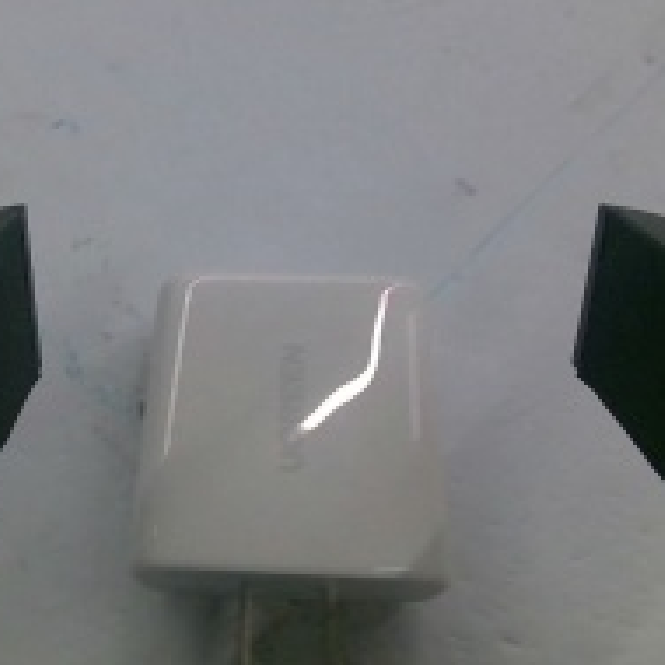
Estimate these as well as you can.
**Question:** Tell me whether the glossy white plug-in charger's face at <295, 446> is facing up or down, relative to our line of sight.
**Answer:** up

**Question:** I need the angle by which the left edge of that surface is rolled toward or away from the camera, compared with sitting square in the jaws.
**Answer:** away by 1 deg

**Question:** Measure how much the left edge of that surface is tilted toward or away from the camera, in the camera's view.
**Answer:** toward by 2 deg

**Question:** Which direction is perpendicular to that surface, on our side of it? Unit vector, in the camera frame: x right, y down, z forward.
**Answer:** (0.08, -0.41, -0.91)

